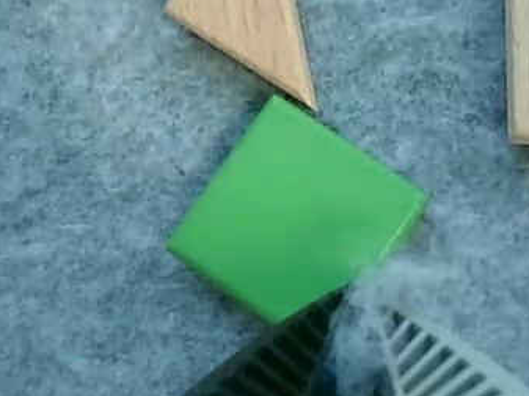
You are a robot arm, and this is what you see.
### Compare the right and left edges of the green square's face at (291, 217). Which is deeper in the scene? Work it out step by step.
Normal (right, down, forward): (-0.23, -0.11, -0.97)
Result: the left edge

